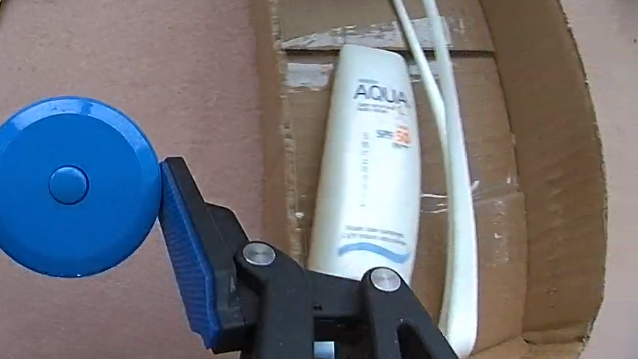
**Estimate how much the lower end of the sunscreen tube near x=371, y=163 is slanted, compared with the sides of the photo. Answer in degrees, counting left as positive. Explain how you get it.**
Ends: lower x=360, y=281; upper x=368, y=43
Result: 2

